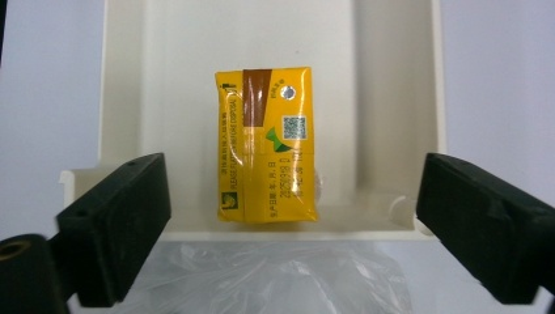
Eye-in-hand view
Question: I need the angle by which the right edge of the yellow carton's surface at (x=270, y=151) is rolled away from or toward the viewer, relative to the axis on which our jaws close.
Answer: toward the viewer by 1°

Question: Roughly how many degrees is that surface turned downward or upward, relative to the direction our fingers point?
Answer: upward by 23°

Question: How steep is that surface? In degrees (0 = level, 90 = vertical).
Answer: 2°

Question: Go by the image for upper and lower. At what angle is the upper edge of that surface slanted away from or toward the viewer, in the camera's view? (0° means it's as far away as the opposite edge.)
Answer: away from the viewer by 6°

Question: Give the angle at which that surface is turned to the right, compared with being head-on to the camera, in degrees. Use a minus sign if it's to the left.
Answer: -2

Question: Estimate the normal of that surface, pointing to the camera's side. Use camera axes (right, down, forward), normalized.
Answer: x=0.00, y=-0.08, z=-1.00

